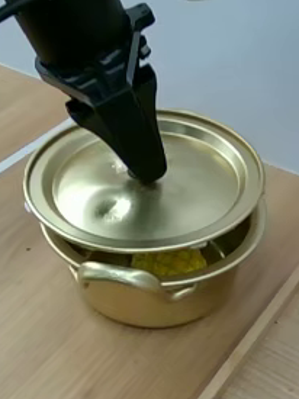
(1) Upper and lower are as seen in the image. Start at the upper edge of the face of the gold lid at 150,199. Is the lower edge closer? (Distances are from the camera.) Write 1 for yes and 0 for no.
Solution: 1
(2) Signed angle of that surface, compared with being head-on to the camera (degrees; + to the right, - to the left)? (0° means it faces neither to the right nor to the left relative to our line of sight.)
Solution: -2
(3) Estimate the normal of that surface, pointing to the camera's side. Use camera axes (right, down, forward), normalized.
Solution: x=-0.02, y=-0.79, z=-0.61
